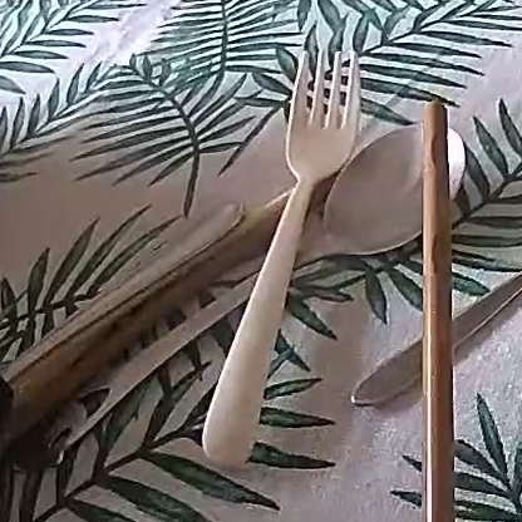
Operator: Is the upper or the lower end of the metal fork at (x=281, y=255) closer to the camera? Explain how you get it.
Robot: Ends: upper (x=349, y=49); lower (x=222, y=464)
Axis, lower to upper (right, down, forward): (0.22, -0.69, 0.69)
Result: Lower
